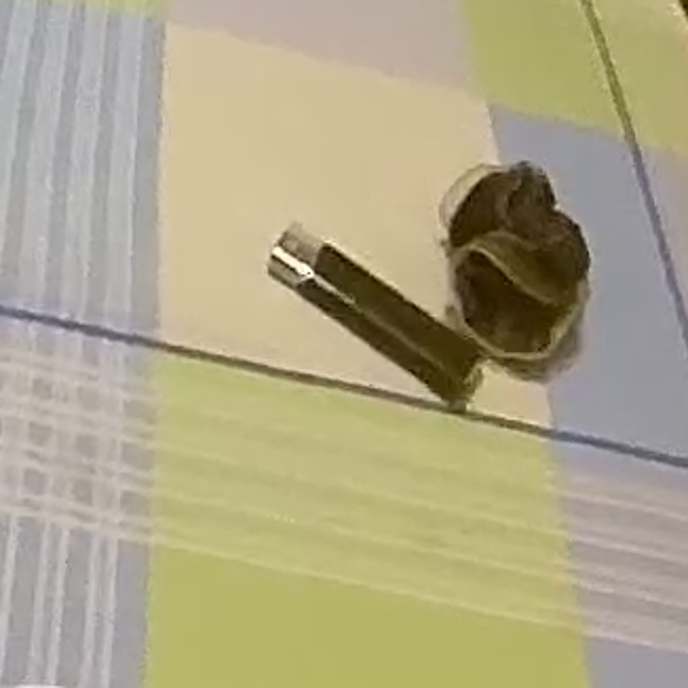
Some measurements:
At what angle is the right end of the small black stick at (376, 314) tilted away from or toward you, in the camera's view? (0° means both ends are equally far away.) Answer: 5 degrees toward me
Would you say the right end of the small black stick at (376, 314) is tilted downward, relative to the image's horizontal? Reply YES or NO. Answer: YES
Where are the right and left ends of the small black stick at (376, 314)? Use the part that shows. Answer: (476, 389) and (274, 241)
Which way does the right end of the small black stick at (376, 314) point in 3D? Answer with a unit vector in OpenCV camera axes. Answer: (0.83, 0.55, -0.10)
